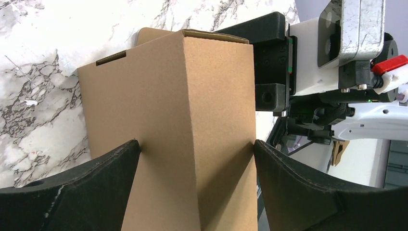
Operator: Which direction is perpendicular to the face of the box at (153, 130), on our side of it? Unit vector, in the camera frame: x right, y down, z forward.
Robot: [-0.69, 0.13, -0.72]
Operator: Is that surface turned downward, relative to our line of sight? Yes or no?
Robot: Yes.
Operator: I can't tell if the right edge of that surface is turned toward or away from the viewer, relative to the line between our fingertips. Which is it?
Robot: Toward.
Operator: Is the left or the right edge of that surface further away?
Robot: Left.
